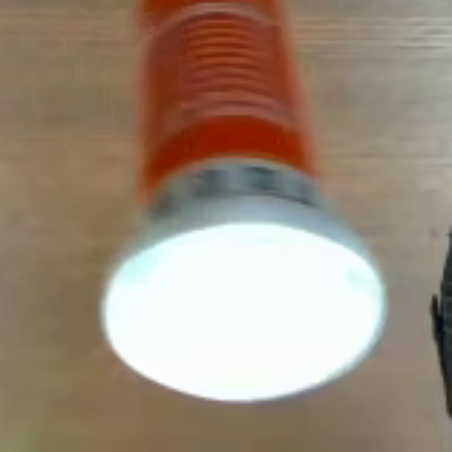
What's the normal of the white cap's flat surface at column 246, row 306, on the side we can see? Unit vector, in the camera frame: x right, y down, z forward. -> x=0.08, y=0.67, z=-0.74
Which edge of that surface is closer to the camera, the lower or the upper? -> Upper
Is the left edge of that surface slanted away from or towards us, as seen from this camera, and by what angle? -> Towards by 8°
